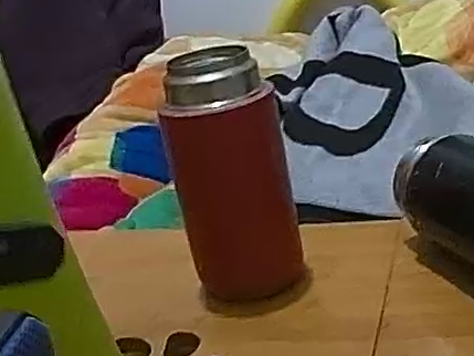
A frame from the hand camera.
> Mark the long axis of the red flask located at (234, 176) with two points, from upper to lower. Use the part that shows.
(208, 47) and (262, 305)
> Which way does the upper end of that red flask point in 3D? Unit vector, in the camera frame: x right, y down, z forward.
x=-0.19, y=-0.93, z=-0.32
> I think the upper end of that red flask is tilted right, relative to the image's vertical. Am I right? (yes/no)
no
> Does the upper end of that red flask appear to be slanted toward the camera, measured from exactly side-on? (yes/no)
yes
